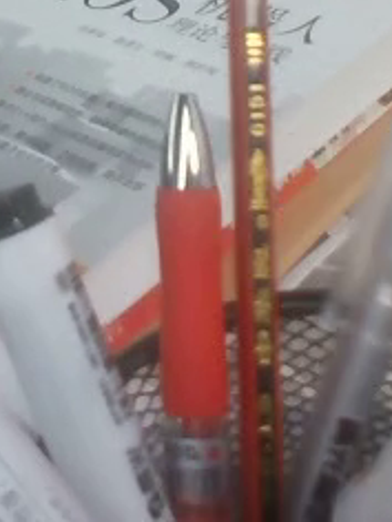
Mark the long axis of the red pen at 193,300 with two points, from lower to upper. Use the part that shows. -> 203,521 and 183,96
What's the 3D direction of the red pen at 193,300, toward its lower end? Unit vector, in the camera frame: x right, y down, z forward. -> (0.04, 0.99, 0.12)
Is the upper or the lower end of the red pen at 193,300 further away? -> Lower
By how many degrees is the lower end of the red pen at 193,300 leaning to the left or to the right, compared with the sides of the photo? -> Right by 3°
